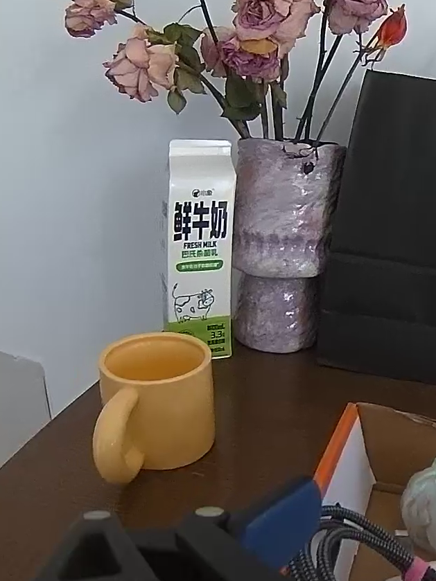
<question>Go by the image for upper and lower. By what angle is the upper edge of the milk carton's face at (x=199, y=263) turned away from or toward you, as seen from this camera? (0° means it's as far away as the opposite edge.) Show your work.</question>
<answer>Normal (right, down, forward): [0.21, 0.27, -0.94]
Result: Toward by 13°.</answer>
